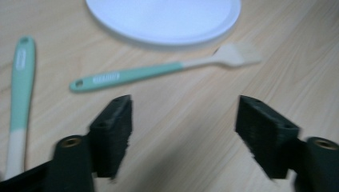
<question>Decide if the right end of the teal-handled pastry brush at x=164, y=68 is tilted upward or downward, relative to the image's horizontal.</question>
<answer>Upward</answer>
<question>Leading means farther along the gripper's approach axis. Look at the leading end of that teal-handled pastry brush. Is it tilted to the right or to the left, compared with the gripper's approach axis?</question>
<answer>To the right</answer>
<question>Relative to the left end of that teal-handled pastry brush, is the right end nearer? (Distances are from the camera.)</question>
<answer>No</answer>
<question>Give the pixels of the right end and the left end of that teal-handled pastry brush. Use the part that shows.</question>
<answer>x=260, y=50 and x=69, y=87</answer>
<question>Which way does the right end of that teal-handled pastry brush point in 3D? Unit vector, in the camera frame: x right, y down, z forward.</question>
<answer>(0.94, -0.22, 0.24)</answer>
